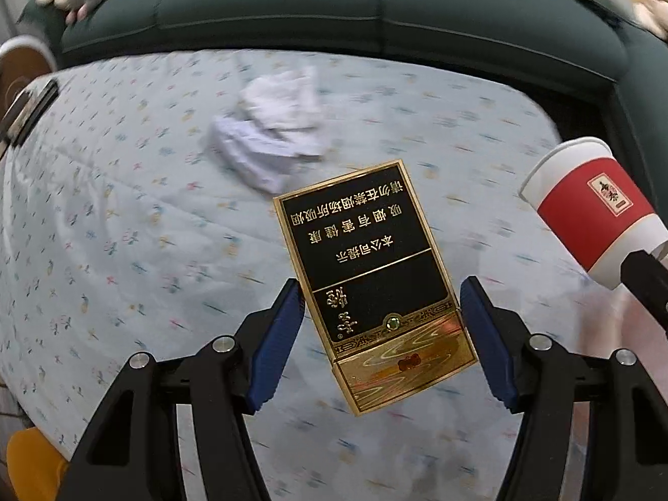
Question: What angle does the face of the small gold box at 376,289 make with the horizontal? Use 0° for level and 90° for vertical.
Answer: 15 deg.

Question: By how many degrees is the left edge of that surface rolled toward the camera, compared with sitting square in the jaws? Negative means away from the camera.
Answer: 7

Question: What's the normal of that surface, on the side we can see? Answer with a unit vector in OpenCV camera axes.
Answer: x=-0.01, y=-0.09, z=-1.00

